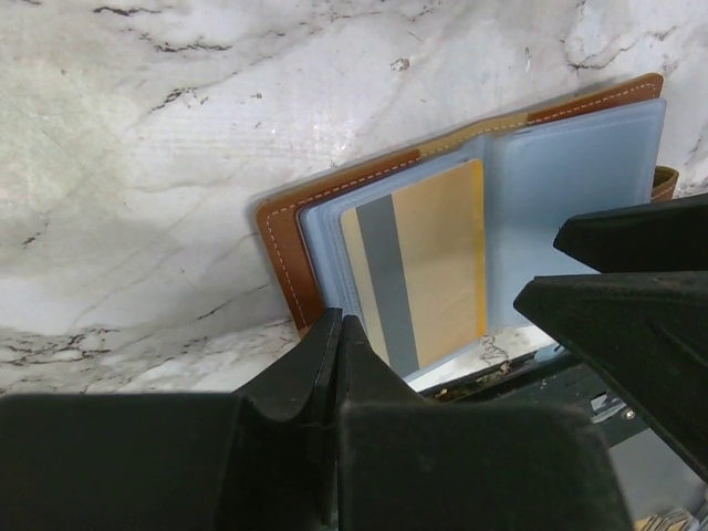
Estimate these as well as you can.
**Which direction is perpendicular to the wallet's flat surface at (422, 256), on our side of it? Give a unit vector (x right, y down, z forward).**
(0.41, 0.45, -0.79)

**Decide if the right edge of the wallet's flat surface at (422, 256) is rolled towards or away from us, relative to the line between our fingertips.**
Away from us.

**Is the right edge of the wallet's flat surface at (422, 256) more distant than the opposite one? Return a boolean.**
True

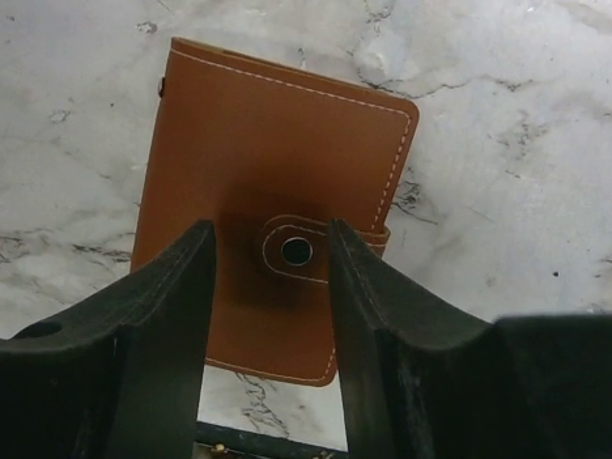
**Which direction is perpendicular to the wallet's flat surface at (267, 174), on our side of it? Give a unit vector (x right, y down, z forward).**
(-0.01, 0.39, -0.92)

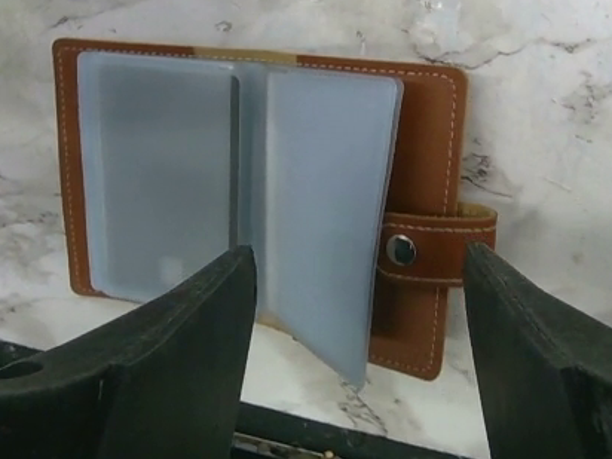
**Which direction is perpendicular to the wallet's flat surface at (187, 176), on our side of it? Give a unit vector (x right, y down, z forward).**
(-0.42, 0.30, -0.86)

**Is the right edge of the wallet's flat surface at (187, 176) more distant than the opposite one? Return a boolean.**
False

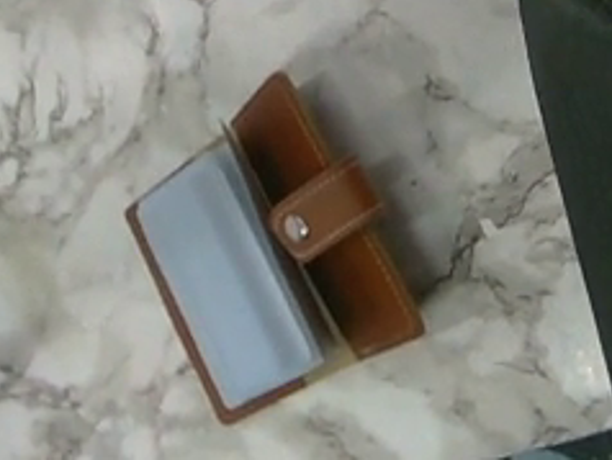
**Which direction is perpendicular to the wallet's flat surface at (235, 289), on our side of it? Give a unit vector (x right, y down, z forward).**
(-0.64, 0.32, -0.69)

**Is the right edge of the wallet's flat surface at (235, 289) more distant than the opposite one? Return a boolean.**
False

